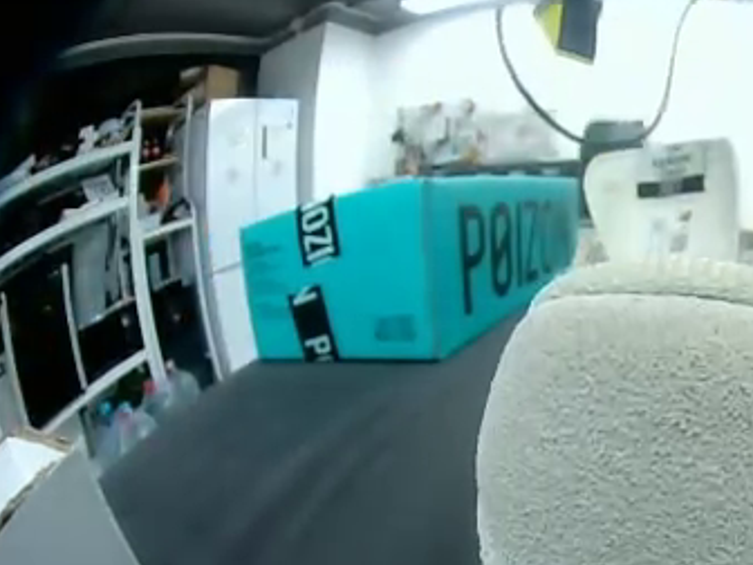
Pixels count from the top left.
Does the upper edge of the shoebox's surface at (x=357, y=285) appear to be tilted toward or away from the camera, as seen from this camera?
toward the camera

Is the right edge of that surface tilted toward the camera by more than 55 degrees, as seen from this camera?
no

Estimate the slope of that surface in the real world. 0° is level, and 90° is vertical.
89 degrees

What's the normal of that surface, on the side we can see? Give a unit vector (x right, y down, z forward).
[-0.62, 0.22, -0.75]

